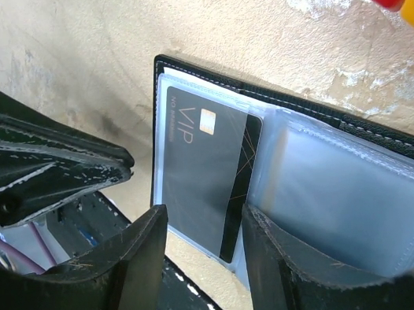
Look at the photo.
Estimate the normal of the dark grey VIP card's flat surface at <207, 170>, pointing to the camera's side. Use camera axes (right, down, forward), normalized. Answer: x=-0.64, y=0.29, z=-0.71
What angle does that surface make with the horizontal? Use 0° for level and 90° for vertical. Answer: 3°
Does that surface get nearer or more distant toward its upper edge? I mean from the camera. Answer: nearer
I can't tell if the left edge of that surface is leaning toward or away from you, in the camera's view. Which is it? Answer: away from me
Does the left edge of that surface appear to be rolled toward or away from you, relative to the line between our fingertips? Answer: away from me
